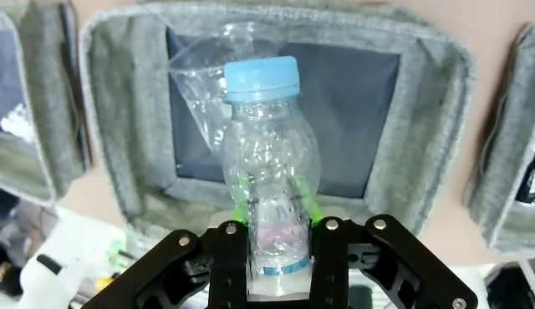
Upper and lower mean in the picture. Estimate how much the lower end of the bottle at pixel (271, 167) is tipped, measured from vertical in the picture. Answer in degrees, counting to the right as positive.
6
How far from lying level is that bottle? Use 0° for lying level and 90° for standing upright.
31 degrees
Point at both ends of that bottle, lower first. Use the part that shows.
(282, 275) and (261, 58)
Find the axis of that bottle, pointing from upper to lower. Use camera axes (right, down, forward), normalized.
(0.10, 0.99, -0.03)
